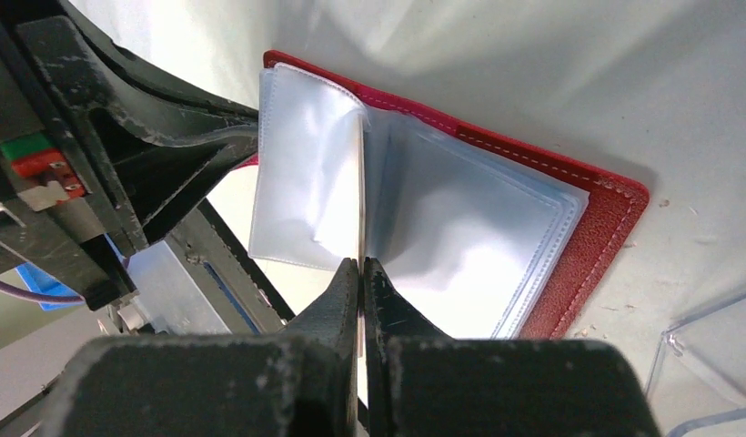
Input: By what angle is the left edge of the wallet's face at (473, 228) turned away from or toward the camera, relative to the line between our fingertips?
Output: Away by 36 deg
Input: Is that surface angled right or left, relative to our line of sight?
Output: Left
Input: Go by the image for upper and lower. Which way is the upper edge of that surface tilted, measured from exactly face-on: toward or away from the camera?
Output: Toward
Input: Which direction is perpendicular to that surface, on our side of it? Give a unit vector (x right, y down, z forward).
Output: [-0.57, 0.39, -0.73]
